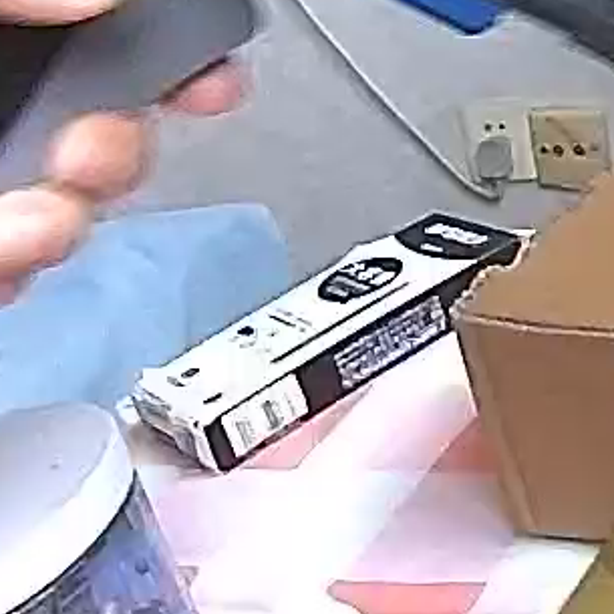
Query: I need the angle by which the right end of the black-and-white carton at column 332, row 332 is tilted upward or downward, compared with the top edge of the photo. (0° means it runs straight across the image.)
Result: up by 33 degrees
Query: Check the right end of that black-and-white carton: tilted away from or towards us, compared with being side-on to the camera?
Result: away
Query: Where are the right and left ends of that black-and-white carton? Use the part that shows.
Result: column 519, row 219 and column 151, row 453
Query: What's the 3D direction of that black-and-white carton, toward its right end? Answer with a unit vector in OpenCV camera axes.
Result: x=0.80, y=-0.46, z=0.39
